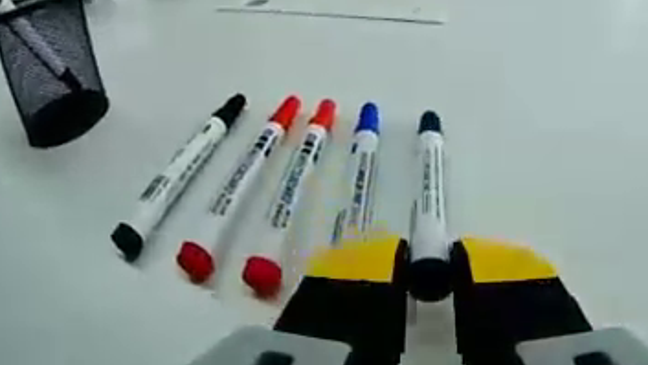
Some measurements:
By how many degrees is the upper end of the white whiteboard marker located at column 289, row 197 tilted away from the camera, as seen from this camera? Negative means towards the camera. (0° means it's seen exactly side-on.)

47

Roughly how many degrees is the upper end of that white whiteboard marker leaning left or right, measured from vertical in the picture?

22 degrees right

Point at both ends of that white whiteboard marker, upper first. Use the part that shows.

column 330, row 100 and column 252, row 294

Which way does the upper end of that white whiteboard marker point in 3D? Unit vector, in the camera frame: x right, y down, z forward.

[0.22, -0.65, 0.73]

